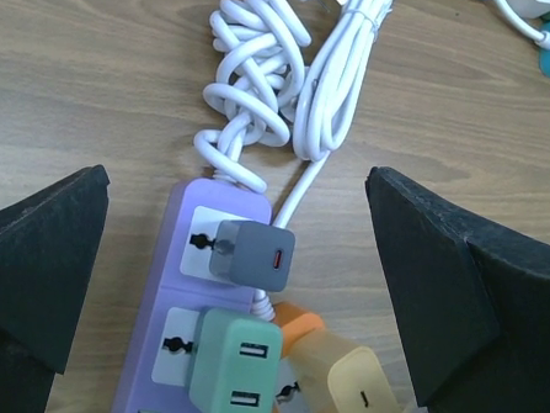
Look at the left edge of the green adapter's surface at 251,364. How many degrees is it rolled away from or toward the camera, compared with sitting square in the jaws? 18° toward the camera.
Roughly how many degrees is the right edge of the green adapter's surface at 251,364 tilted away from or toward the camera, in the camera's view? 18° away from the camera.
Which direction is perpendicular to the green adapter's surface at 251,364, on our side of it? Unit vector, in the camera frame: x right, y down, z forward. (0.34, 0.00, -0.94)
